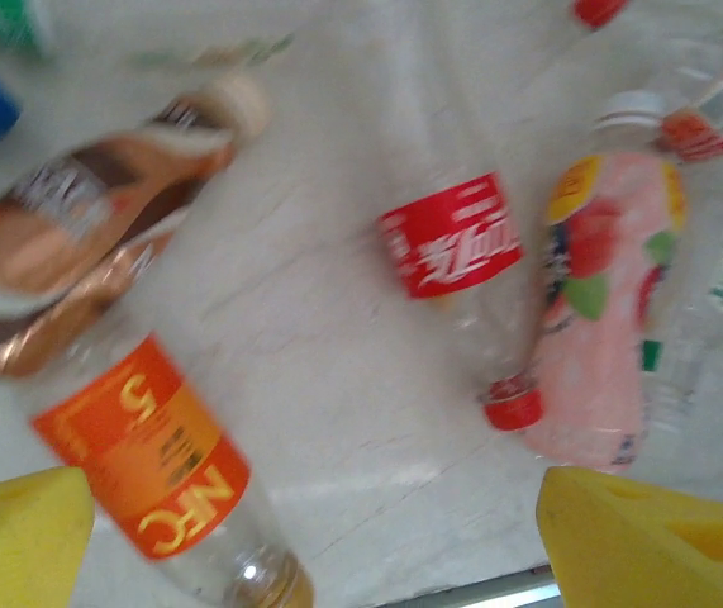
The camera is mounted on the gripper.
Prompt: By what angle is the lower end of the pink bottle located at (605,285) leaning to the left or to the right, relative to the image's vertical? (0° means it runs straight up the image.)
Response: 11 degrees left.

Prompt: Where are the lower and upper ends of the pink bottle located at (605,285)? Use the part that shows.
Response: (569,463) and (642,91)

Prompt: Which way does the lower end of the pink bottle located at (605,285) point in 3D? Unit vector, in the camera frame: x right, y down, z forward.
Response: [-0.19, 0.98, -0.02]

